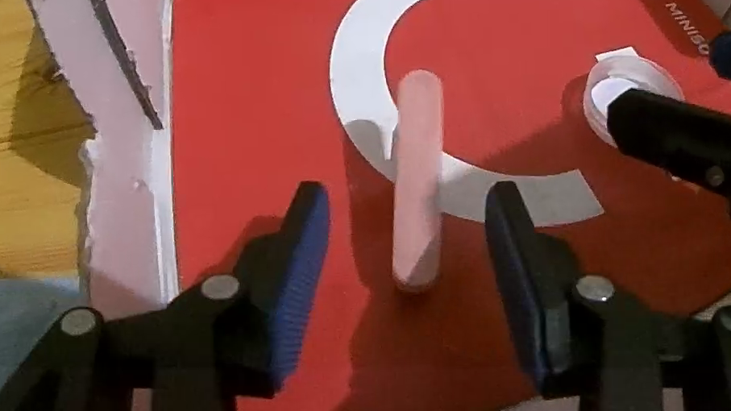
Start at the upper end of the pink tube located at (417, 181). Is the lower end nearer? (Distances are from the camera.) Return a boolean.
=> True
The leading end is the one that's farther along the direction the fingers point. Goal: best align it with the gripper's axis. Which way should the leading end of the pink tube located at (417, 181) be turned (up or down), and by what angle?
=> Turn it 48 deg down.
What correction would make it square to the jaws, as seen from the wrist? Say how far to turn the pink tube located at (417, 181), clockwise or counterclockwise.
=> Turn it 4 deg counterclockwise.
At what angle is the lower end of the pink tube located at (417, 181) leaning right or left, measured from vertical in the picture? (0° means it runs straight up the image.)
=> 3 deg left.
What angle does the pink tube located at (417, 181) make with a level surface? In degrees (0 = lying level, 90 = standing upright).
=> 14 deg.
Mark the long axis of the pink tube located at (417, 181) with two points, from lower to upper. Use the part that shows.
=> (411, 292) and (422, 70)
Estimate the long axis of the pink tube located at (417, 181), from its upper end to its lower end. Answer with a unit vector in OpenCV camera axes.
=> (-0.08, 0.98, -0.19)
